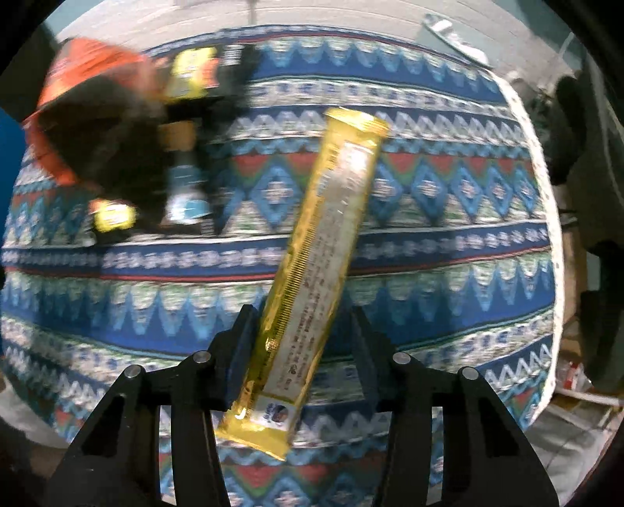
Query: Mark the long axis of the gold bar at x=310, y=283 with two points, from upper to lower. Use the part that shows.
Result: x=360, y=111 and x=255, y=452
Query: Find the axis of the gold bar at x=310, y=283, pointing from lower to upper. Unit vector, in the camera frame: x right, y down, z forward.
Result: (0.29, -0.94, 0.18)
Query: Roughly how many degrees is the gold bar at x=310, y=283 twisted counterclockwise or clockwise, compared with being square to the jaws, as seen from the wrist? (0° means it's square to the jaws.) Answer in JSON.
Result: {"direction": "clockwise", "degrees": 19}
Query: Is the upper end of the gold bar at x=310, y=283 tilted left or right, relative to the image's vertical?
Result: right
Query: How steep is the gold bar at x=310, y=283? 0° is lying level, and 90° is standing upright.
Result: 3°
